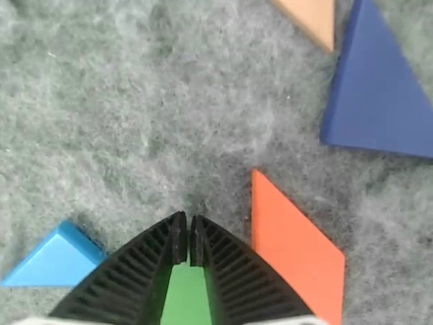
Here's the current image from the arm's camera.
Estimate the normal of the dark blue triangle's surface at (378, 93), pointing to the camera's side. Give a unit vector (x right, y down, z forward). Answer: [0.02, 0.24, -0.97]
